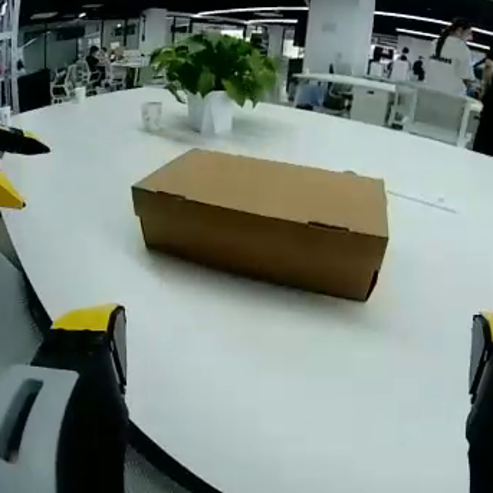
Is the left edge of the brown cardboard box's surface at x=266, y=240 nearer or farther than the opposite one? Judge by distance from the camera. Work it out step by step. Normal (right, down, forward): [-0.36, 0.57, -0.74]
Result: Farther
